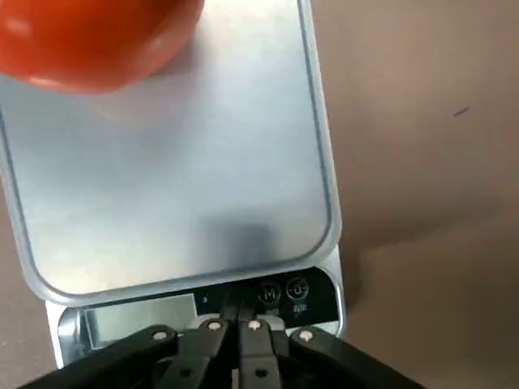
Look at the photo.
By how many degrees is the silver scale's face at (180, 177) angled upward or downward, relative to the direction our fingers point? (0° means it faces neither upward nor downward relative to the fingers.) 4° upward
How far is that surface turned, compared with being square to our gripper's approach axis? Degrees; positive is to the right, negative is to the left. 5
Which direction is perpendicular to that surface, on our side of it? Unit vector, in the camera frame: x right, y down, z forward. [0.06, 0.04, -1.00]
